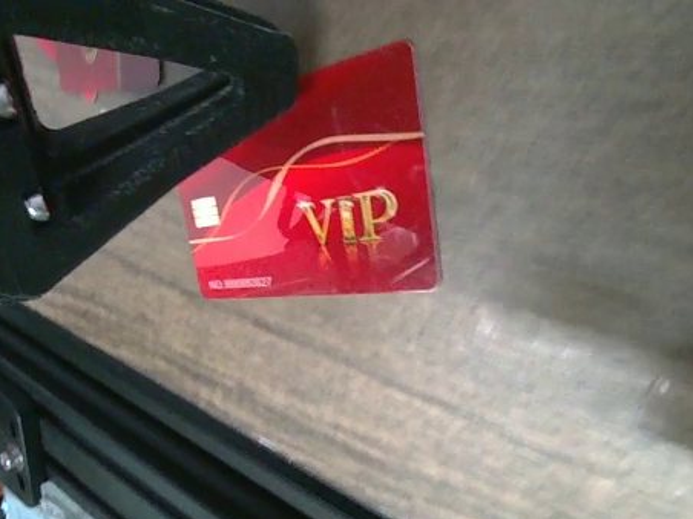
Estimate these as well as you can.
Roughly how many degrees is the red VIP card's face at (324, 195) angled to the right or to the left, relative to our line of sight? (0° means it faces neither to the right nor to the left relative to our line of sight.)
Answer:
38° to the left
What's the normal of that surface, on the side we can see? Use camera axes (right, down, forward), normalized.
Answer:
[-0.58, 0.18, -0.79]
